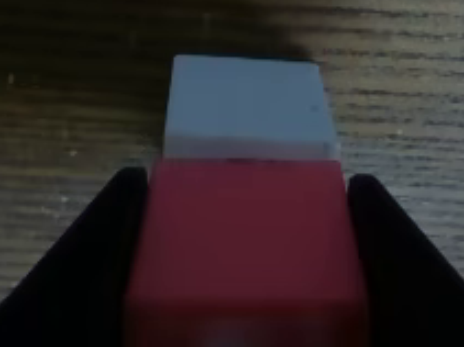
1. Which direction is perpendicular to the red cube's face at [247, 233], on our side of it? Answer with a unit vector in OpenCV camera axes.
[0.04, -0.80, -0.60]
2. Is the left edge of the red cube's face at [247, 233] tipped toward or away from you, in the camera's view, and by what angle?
4 degrees toward
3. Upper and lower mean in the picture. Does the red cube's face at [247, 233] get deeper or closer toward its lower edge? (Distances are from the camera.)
closer
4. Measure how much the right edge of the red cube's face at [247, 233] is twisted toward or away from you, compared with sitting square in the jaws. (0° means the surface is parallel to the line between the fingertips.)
3 degrees away
